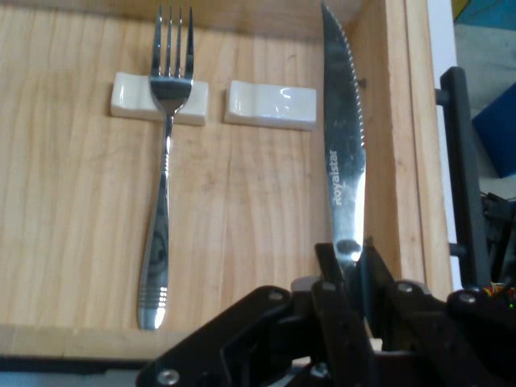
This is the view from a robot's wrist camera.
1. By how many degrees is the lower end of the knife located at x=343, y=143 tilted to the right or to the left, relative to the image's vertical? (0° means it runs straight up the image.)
right by 4 deg
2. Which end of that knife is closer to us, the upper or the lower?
lower
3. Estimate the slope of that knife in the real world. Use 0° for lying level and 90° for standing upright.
1 deg
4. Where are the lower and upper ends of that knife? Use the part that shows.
x=352, y=277 and x=334, y=1
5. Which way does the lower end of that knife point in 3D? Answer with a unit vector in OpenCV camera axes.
(0.01, 0.96, -0.29)
